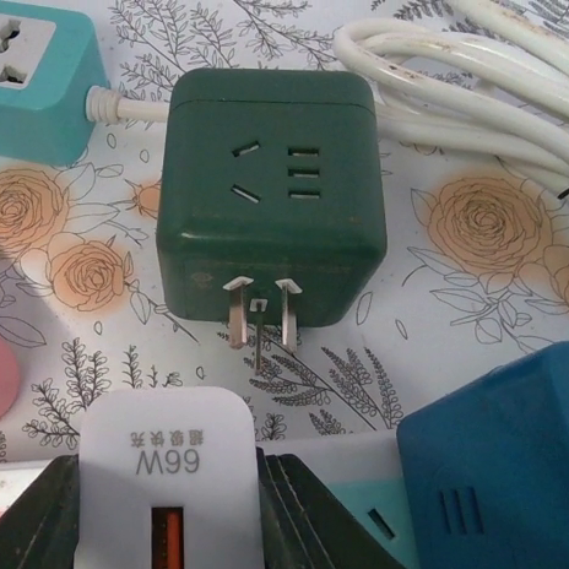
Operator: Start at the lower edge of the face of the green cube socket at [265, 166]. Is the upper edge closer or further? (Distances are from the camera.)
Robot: Further.
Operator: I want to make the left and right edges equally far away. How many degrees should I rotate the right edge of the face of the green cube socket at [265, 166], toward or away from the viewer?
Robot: Turn it toward the viewer by 7°.
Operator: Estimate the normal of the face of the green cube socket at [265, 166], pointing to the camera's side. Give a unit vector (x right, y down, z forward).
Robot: [0.15, -0.39, -0.91]
